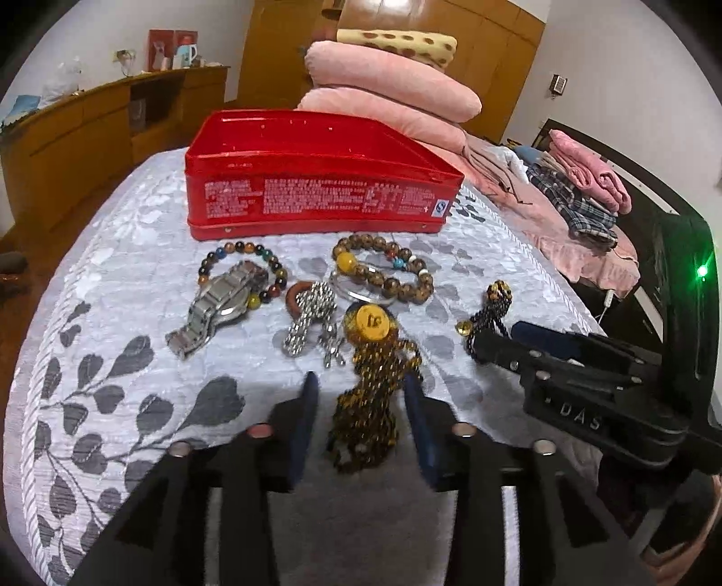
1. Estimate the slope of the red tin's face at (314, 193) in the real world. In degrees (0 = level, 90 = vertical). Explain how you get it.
Normal (right, down, forward): [0.36, 0.70, -0.62]
Up: [0.24, -0.69, -0.68]
Result: 89°
